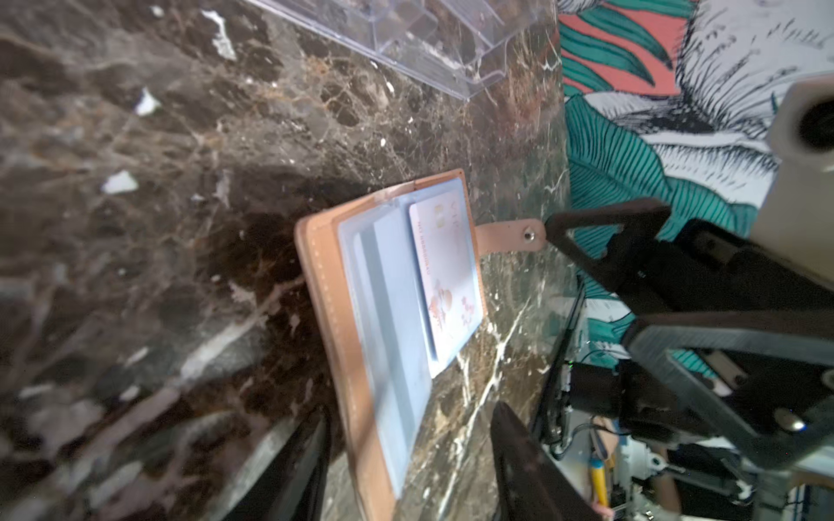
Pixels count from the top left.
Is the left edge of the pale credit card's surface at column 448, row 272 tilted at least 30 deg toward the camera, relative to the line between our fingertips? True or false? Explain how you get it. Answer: Normal (right, down, forward): (0.82, -0.02, -0.58)
Line between the fingertips: (1.00, 0.00, 0.04)
Result: true
